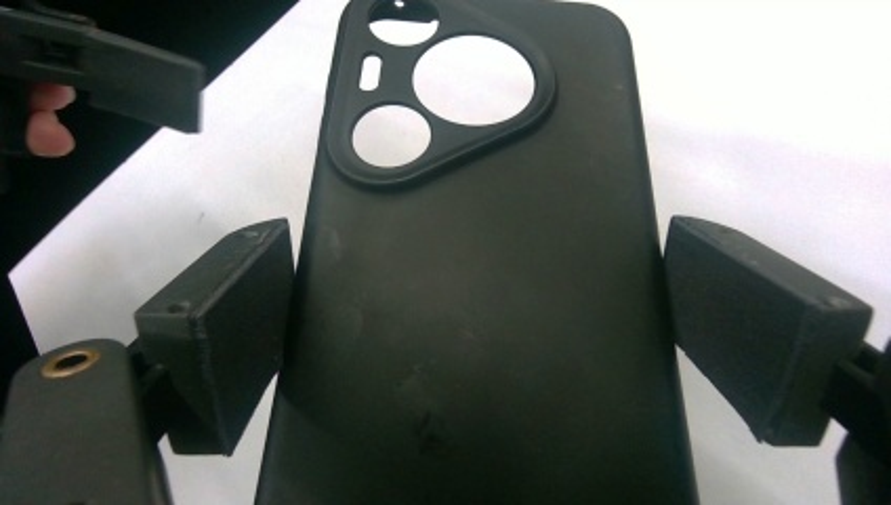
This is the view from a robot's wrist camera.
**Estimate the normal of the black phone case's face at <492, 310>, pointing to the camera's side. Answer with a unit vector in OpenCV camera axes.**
(-0.02, -0.39, -0.92)

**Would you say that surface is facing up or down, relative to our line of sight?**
Up.

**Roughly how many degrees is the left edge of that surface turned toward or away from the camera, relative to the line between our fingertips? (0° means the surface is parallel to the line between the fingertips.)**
Away by 1°.

